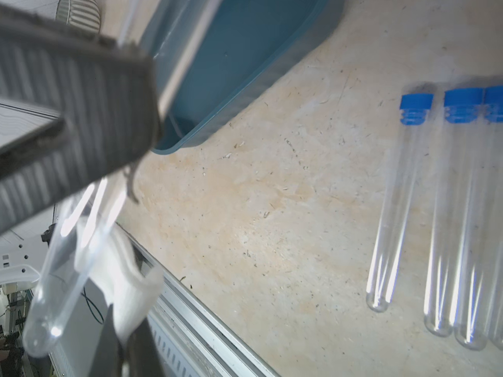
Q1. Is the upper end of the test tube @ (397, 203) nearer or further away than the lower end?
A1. Nearer

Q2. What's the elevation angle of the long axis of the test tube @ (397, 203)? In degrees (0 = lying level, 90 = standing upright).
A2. 1 deg

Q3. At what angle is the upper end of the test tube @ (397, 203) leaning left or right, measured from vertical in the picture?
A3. Right by 12 deg

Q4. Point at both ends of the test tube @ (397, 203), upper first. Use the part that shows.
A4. (421, 93) and (373, 310)

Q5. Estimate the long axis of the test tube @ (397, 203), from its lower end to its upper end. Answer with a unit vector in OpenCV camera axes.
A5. x=0.15, y=-0.97, z=-0.19

